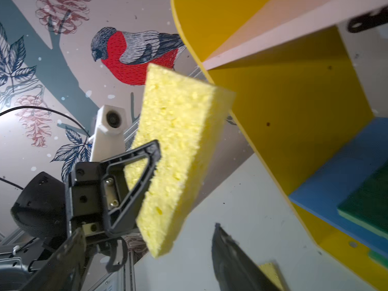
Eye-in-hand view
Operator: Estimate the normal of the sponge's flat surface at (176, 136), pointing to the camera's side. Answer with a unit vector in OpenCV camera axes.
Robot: [-0.72, 0.03, -0.70]
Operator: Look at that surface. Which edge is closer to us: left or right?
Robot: the right edge
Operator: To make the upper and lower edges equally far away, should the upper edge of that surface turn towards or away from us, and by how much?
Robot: 0 degrees
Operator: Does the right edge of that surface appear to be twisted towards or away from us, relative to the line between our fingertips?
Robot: towards us
